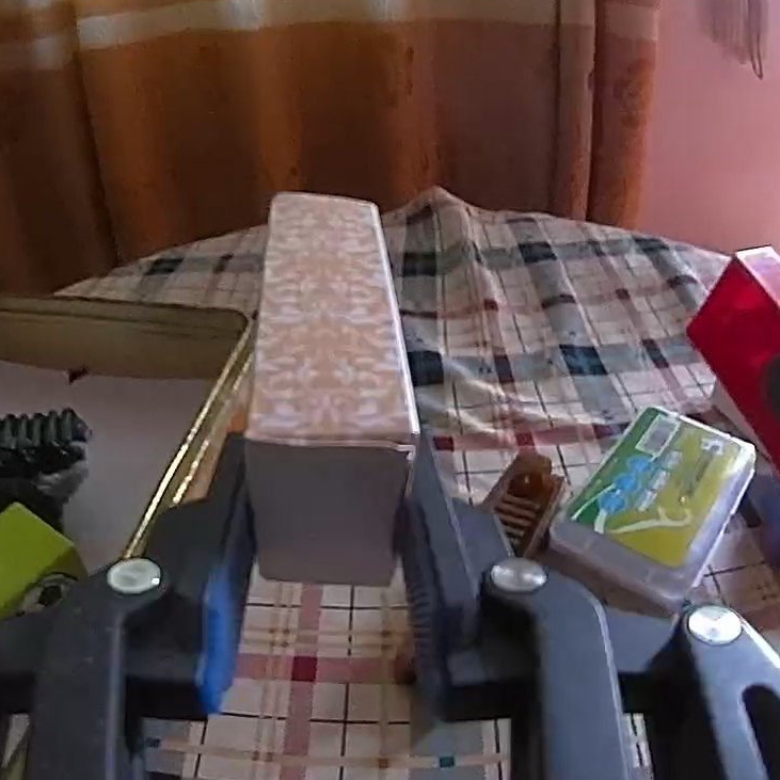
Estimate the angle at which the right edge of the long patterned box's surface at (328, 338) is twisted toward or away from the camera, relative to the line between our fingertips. Away from the camera by 1°.
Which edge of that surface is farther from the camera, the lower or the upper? The upper edge.
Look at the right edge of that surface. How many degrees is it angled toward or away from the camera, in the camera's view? Away from the camera by 3°.
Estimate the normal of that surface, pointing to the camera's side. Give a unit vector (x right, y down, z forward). [0.09, -0.73, -0.68]
